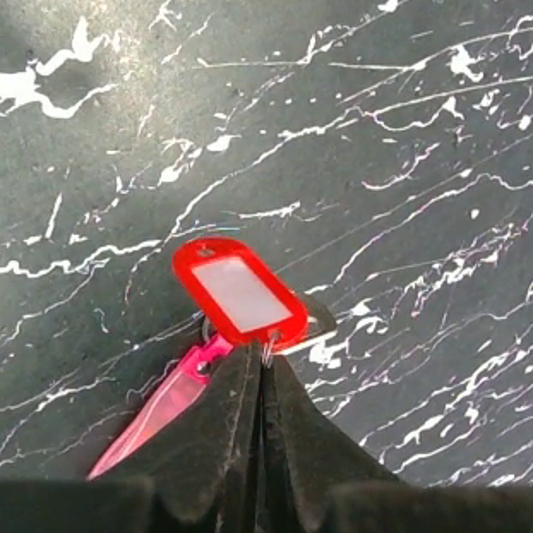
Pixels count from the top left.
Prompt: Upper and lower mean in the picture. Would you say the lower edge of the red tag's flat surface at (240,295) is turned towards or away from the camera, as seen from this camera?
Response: towards the camera

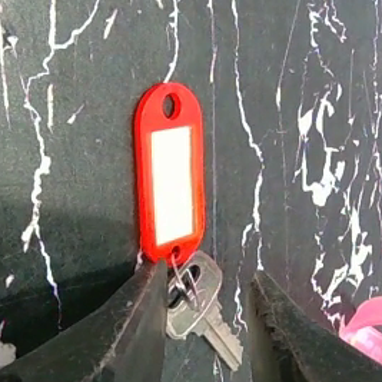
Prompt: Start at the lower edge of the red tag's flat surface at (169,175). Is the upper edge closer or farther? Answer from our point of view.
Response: closer

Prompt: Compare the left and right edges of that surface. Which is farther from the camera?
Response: the right edge

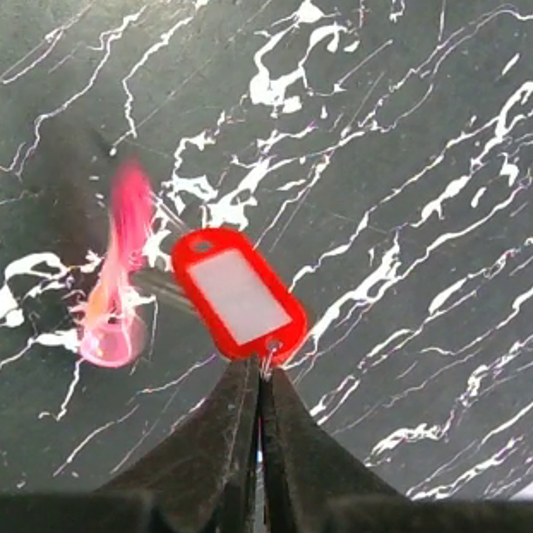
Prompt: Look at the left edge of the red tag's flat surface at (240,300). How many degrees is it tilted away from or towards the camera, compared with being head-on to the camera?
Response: 8 deg away from the camera

